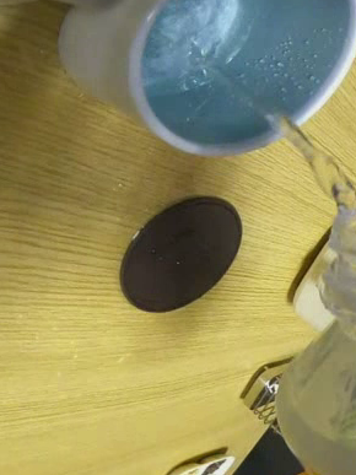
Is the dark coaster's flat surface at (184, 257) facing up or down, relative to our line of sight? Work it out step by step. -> Normal (right, down, forward): (0.53, 0.50, -0.69)
Result: down
